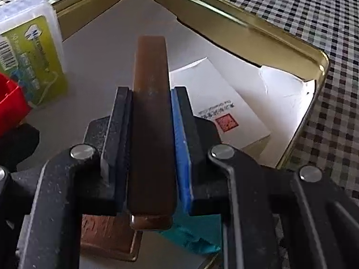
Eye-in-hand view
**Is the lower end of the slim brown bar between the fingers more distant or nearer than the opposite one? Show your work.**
Ends: lower x=150, y=229; upper x=152, y=36
Axis, upper to lower (right, down, forward): x=0.05, y=0.86, z=-0.51
Result: Nearer.

